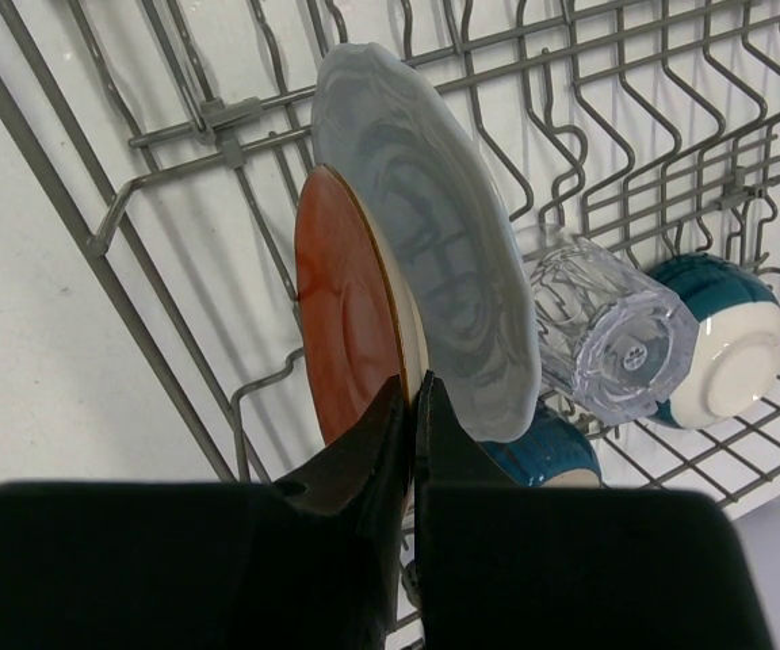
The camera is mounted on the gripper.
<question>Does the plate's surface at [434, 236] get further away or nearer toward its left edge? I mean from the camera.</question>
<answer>further away</answer>
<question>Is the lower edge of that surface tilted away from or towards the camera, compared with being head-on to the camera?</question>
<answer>away</answer>
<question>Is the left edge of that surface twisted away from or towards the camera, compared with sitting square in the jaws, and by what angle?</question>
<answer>away by 55 deg</answer>
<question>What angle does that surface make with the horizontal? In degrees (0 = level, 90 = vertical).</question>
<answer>79 deg</answer>
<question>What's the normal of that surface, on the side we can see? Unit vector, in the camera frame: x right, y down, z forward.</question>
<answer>(-0.85, 0.41, -0.33)</answer>
